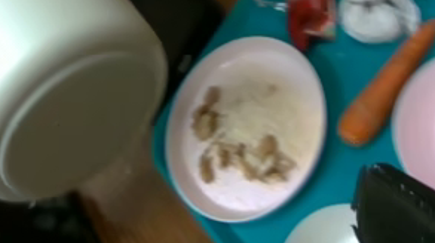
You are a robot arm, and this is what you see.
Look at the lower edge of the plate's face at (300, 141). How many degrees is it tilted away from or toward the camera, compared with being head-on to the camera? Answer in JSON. {"direction": "toward", "degrees": 17}
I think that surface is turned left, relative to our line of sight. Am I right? Yes.
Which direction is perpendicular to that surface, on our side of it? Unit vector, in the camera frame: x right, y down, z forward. [-0.61, -0.29, -0.74]
